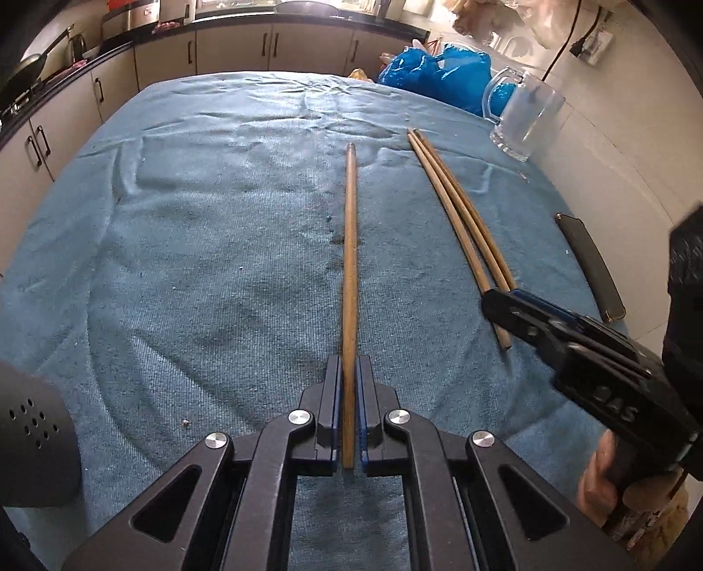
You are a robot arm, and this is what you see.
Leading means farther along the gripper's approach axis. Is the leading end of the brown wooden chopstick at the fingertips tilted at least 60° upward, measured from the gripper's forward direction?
No
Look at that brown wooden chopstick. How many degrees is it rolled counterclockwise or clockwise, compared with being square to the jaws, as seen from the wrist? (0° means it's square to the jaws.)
1° CW
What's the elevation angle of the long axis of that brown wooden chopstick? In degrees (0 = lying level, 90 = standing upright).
0°
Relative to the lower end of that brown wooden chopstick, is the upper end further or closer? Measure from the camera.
Further
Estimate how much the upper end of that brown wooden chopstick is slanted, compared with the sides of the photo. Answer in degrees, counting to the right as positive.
1
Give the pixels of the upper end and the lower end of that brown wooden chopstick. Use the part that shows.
(x=351, y=143) and (x=347, y=468)
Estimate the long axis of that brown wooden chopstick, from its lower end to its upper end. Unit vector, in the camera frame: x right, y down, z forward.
x=0.01, y=-0.86, z=0.51
